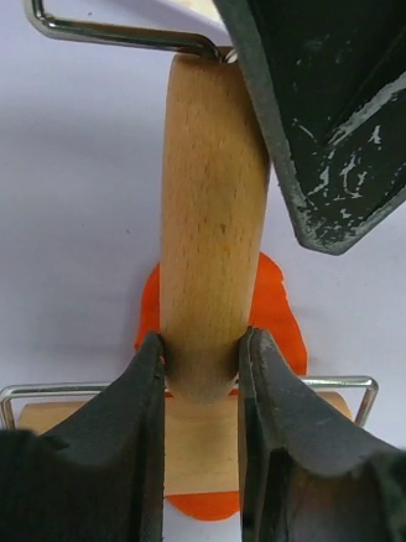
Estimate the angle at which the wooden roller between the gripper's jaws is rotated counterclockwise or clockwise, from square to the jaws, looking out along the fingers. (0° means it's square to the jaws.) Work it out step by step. Ends: upper (216, 56); lower (204, 404)
Axis, lower to upper (right, down, forward): x=0.03, y=-0.87, z=-0.49
Fingers: x=0.01, y=-0.76, z=0.65
Result: 2° clockwise
